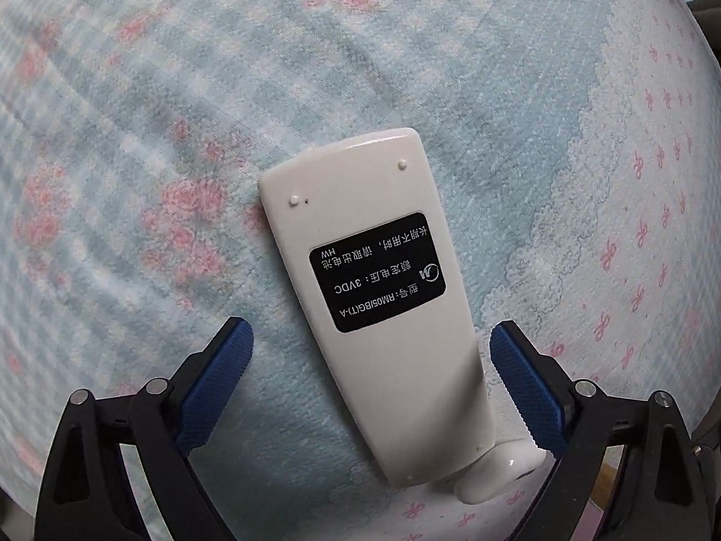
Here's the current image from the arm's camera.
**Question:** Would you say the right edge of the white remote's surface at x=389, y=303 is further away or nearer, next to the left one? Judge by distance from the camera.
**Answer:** further away

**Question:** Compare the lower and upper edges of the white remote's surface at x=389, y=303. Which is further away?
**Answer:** lower

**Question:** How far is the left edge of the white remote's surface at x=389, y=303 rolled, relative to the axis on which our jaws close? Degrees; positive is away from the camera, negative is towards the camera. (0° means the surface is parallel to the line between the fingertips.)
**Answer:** -9

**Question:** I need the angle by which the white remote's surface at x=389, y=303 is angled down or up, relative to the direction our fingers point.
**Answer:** up by 9 degrees

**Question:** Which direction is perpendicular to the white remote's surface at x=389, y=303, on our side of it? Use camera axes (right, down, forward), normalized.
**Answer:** x=0.13, y=0.21, z=-0.97

